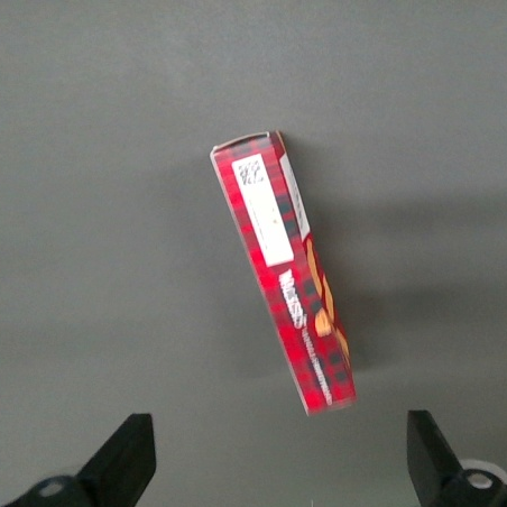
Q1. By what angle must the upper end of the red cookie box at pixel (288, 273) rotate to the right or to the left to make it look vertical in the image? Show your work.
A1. Ends: upper (239, 138); lower (337, 408)
Result: turn it to the right by 20°

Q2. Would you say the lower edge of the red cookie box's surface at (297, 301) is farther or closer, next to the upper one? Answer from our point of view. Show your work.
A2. Normal (right, down, forward): x=-0.12, y=0.27, z=-0.95
Result: farther

